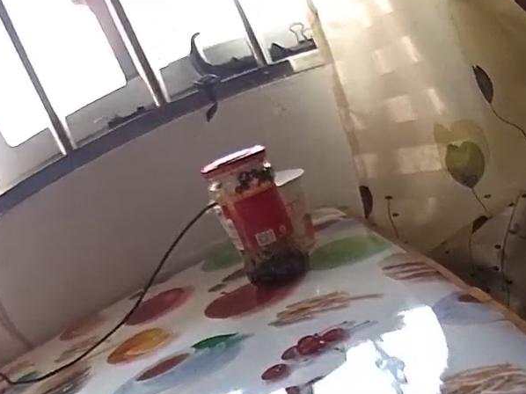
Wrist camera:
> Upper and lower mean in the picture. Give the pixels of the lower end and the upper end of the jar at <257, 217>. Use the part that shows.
<286, 281> and <227, 154>
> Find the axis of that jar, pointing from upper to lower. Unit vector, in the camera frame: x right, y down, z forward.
(0.39, 0.90, 0.17)
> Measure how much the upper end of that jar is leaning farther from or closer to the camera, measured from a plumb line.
0 degrees.
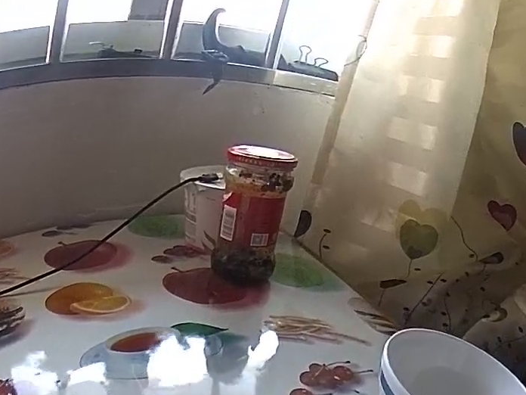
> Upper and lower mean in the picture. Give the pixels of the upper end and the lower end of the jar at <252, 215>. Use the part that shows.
<269, 148> and <236, 284>
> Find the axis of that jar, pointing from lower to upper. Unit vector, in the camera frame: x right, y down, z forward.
(0.22, -0.94, -0.24)
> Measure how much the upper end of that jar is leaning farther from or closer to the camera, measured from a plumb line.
1 degree farther.
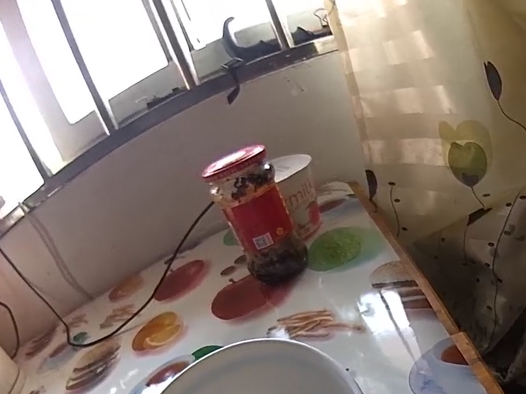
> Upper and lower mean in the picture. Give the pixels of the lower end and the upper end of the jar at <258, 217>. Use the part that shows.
<286, 280> and <231, 153>
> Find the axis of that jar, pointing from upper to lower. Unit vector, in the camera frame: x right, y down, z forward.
(0.37, 0.89, 0.28)
